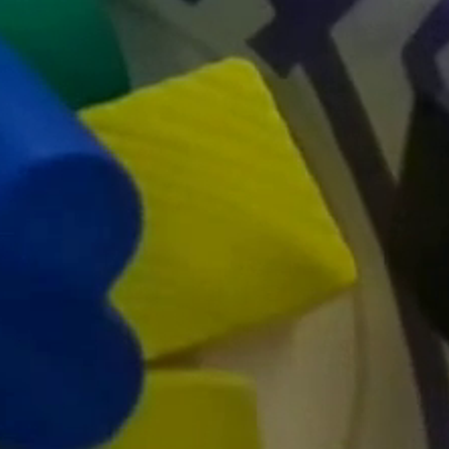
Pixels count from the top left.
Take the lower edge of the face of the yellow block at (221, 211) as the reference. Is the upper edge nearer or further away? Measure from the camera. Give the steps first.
Normal (right, down, forward): (0.27, -0.15, -0.95)
Result: further away
